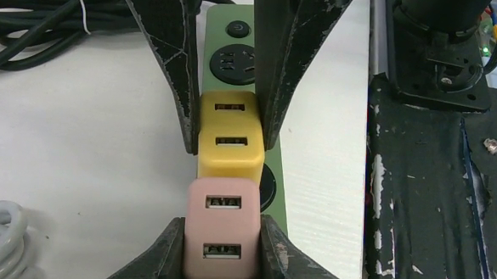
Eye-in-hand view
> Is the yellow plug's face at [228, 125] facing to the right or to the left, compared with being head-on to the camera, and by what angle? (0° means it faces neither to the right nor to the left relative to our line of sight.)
3° to the right
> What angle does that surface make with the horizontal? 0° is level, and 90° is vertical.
1°
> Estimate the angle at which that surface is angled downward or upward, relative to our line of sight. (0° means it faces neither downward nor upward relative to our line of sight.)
38° upward
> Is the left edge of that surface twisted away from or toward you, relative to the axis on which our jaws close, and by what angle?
2° toward me
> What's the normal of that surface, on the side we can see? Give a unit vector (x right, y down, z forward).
[0.08, -0.59, -0.80]
